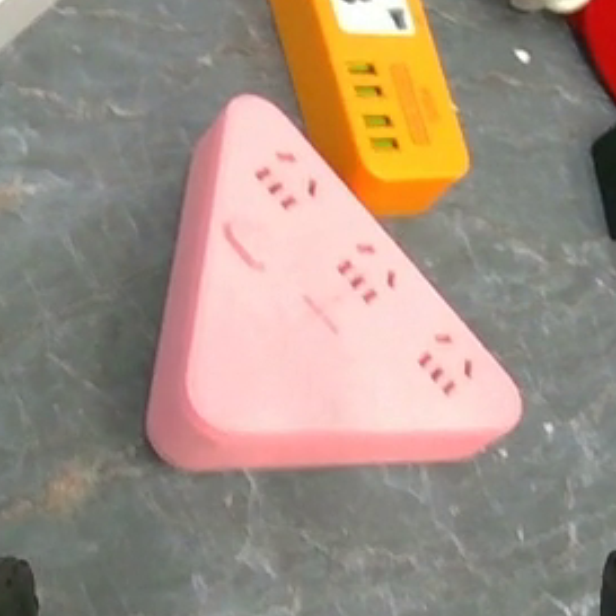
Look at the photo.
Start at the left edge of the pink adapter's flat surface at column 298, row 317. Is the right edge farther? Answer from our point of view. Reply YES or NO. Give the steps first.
Normal (right, down, forward): (0.50, -0.47, -0.73)
Result: YES
